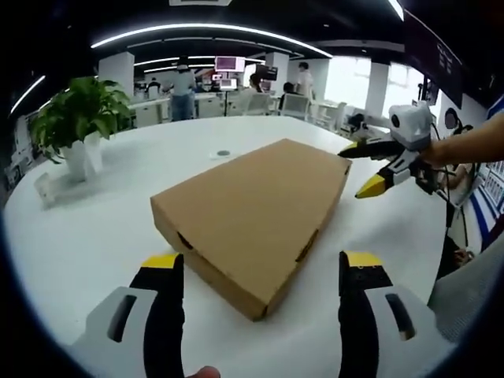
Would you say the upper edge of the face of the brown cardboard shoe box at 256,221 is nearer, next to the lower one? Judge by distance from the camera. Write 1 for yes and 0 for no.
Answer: 0
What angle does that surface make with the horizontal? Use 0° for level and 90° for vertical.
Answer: 0 degrees.
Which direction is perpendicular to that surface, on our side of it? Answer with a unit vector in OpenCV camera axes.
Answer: (0.06, -0.81, -0.58)
